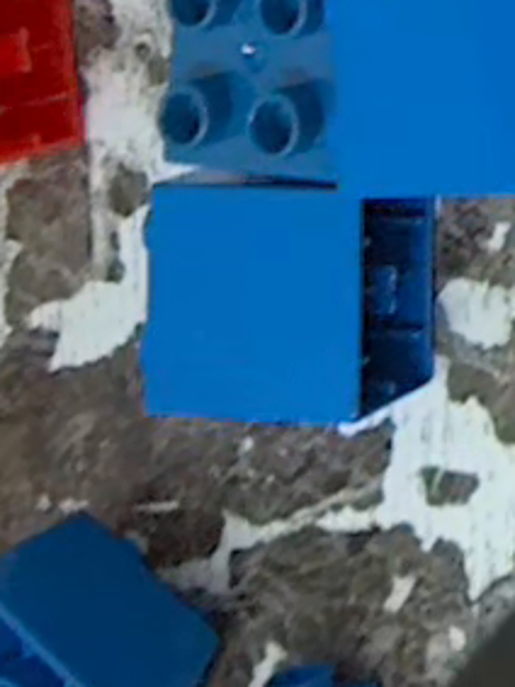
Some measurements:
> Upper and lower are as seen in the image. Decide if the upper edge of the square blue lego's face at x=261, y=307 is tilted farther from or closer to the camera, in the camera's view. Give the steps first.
Normal (right, down, forward): [-0.70, 0.25, -0.67]
Result: closer
